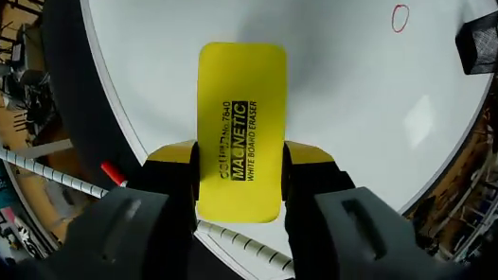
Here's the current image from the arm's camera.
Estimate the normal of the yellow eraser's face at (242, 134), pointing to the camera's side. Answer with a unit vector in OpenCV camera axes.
[0.02, 0.24, -0.97]

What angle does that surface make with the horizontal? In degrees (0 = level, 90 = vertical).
5°

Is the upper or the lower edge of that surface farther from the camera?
The lower edge

